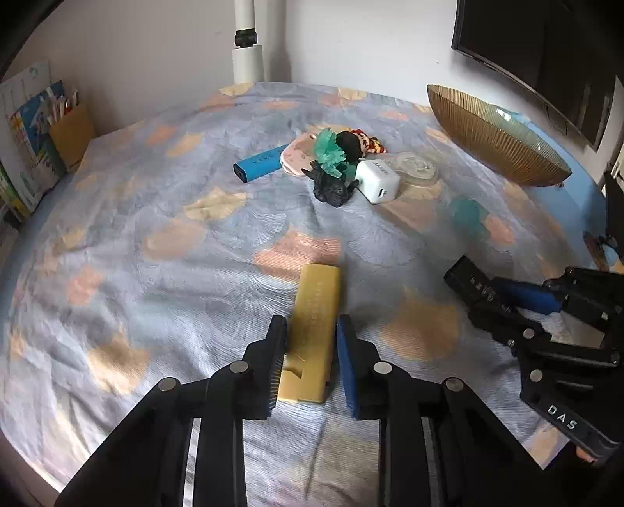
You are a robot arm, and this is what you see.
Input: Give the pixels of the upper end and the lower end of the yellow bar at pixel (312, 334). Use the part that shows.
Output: (322, 263) and (301, 405)
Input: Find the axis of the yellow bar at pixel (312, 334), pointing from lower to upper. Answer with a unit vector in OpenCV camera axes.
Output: [0.13, -0.81, 0.58]
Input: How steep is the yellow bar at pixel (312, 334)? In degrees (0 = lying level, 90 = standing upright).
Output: 2 degrees
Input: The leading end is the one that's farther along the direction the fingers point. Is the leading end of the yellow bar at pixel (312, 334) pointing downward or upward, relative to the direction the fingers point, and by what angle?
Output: up by 41 degrees
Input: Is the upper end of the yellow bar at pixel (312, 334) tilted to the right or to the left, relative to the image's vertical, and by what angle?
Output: right by 8 degrees
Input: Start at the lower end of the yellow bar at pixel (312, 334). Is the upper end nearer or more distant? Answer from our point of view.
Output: more distant
